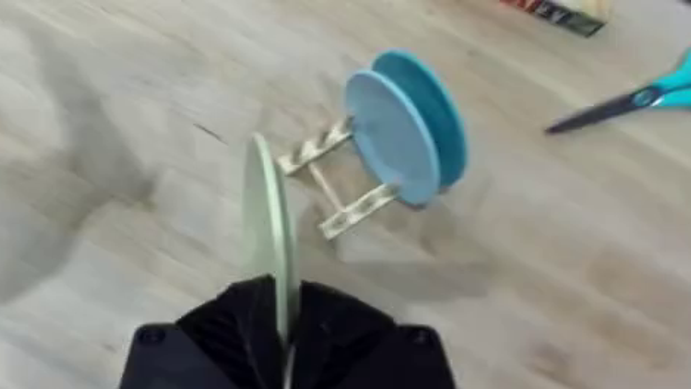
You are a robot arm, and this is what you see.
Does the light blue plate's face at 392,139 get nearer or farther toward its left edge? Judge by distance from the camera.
farther
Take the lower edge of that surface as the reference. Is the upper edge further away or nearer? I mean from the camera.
nearer
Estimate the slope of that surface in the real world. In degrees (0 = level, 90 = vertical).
82 degrees
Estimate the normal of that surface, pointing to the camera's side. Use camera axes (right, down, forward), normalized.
[-0.78, 0.54, -0.32]
